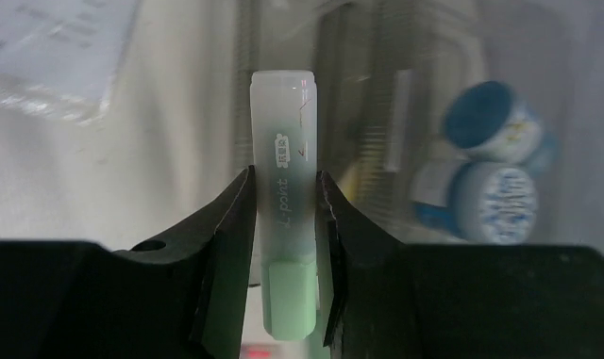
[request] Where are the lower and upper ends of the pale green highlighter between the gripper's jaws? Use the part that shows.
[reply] (290, 340) and (284, 70)
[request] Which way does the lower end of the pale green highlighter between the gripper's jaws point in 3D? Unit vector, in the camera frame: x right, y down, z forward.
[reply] x=0.01, y=0.95, z=0.30
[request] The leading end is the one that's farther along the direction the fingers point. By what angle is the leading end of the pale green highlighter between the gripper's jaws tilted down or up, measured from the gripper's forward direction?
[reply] 50 degrees up
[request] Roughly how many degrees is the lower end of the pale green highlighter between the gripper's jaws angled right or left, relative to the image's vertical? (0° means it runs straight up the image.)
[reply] 1 degree right
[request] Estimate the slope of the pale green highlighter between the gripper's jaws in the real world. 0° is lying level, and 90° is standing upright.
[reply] 8 degrees
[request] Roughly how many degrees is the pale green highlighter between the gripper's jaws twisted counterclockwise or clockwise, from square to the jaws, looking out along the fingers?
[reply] 2 degrees counterclockwise
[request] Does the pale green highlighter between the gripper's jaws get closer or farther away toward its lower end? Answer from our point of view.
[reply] farther away
